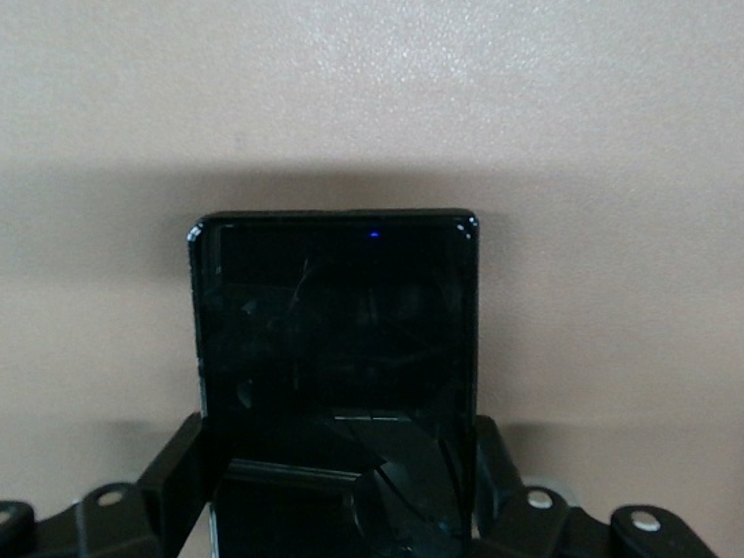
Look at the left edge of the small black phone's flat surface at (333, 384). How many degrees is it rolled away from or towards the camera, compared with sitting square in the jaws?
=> 3 deg away from the camera.
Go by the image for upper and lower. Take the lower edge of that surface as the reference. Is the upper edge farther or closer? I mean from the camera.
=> Closer.
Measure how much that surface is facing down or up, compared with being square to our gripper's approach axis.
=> 3 deg down.
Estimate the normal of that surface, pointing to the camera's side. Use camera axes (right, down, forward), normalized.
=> x=-0.05, y=0.22, z=-0.97
